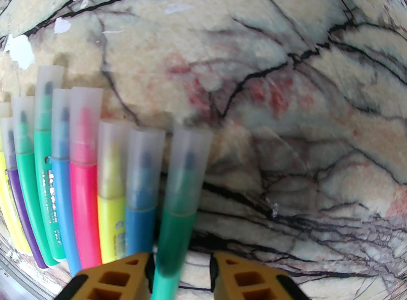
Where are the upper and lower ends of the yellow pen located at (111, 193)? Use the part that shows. (115, 120) and (113, 264)
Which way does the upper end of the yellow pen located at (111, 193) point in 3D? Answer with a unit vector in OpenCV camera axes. (0.12, -0.98, -0.14)
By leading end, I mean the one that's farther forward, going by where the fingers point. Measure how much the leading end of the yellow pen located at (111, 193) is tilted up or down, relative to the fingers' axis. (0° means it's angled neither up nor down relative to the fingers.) 68 degrees up
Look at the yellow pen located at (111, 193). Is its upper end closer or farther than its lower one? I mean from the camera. closer
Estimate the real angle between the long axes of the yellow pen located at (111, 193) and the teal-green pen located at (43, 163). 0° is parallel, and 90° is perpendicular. 3 degrees
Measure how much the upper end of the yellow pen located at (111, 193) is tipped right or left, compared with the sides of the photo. 1 degree right
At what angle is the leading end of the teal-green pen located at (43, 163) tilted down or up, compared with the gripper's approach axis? 72 degrees up
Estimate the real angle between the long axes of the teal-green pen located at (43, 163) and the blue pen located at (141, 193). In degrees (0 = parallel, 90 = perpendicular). 2 degrees
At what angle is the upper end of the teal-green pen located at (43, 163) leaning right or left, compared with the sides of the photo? 4 degrees left
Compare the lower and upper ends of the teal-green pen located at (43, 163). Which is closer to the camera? upper
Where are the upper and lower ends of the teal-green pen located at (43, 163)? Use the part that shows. (47, 64) and (60, 260)
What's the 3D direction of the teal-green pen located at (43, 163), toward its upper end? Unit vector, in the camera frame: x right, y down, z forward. (0.13, -0.97, -0.20)
